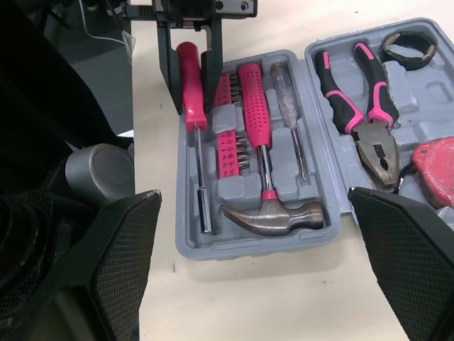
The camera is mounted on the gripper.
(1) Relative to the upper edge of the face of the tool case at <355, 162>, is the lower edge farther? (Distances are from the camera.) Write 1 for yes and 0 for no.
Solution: 0
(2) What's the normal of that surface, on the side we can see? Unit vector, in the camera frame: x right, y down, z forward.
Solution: x=-0.22, y=-0.51, z=-0.83
